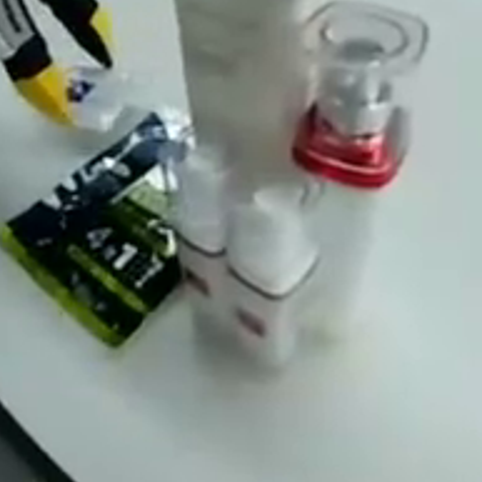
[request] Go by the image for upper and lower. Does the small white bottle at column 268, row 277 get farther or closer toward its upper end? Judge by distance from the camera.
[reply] Closer
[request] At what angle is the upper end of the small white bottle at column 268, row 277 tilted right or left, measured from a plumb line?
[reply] Right by 2 deg
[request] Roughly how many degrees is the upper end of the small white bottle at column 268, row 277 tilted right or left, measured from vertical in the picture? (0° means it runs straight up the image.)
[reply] Right by 2 deg
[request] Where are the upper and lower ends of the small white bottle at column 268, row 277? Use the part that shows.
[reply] column 272, row 185 and column 264, row 367
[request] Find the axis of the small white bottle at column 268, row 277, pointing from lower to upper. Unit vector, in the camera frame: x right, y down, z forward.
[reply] x=-0.01, y=-0.69, z=-0.72
